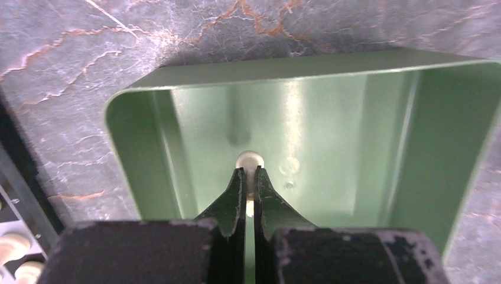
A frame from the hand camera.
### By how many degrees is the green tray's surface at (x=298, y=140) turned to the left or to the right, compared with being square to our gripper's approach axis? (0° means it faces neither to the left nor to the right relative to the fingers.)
5 deg right

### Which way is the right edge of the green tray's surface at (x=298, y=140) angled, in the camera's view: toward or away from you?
Away

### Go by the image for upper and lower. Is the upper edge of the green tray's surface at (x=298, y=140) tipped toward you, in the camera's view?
Yes

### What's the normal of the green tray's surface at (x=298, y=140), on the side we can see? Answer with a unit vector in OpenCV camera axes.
(0.07, 0.43, -0.90)

